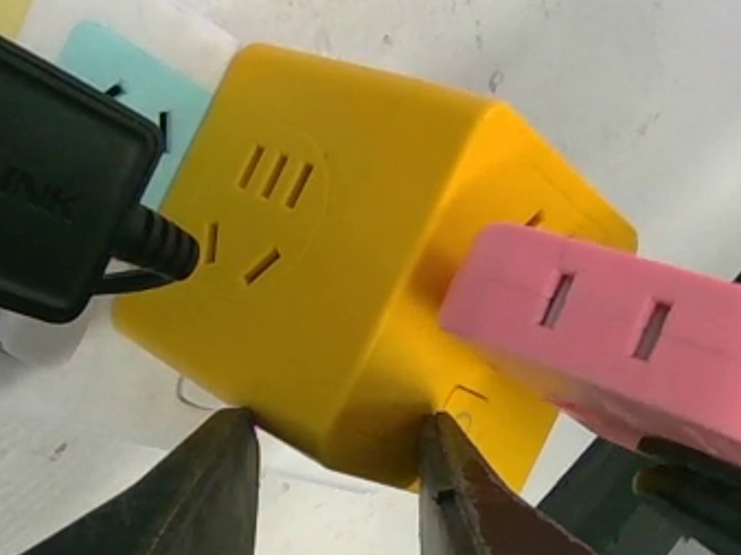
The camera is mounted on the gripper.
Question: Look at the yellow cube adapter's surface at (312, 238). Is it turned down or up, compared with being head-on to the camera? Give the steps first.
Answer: Normal (right, down, forward): [-0.55, -0.30, -0.78]
Result: Up.

